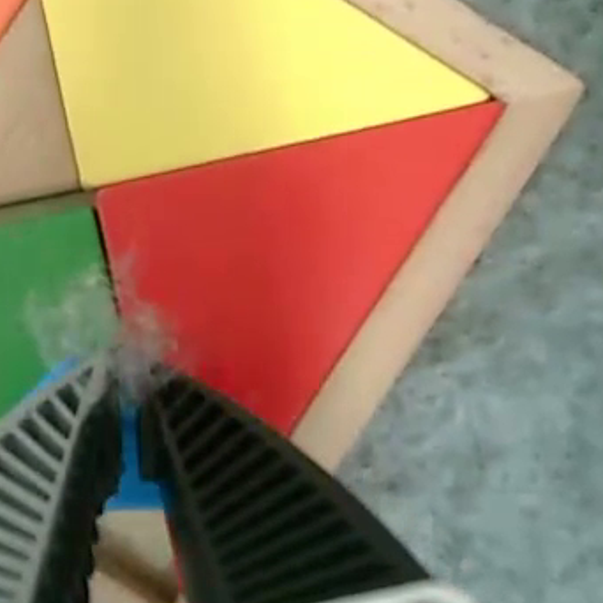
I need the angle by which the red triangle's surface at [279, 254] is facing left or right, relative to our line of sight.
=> right by 5 degrees
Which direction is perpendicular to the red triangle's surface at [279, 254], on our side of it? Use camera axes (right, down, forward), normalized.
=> [0.11, 0.03, -0.99]
